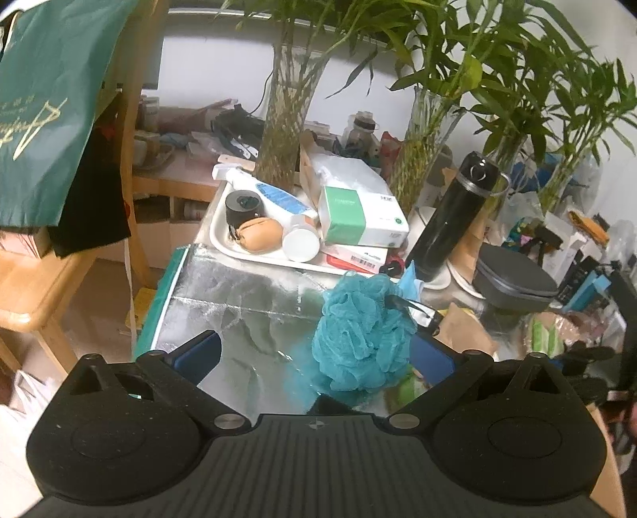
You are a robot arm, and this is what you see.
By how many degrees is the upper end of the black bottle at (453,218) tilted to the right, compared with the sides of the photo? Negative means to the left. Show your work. Ends: upper (488,159); lower (415,276)
Result: 32
